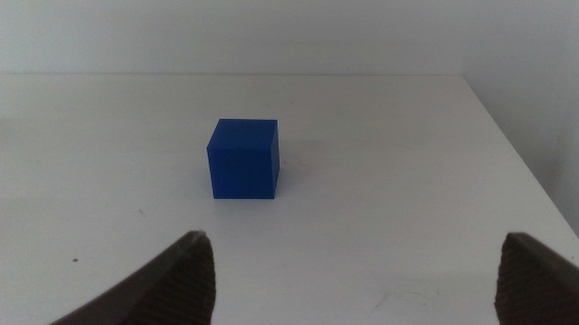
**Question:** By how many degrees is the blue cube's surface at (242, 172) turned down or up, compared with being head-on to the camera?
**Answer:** 38° down

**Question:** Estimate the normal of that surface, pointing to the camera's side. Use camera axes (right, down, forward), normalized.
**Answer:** (-0.06, 0.60, -0.80)

